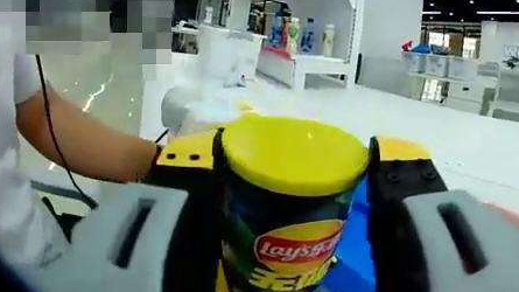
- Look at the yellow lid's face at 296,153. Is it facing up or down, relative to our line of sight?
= up
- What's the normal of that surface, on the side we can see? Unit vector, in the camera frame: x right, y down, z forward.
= [0.06, -0.79, -0.61]
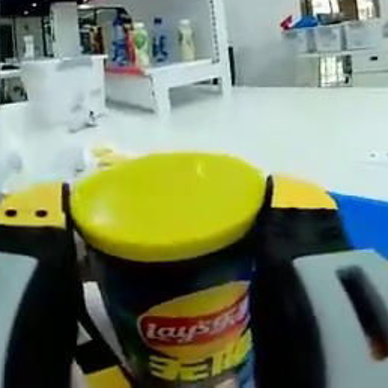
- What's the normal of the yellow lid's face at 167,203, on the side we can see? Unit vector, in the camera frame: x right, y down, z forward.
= [0.02, -0.77, -0.63]
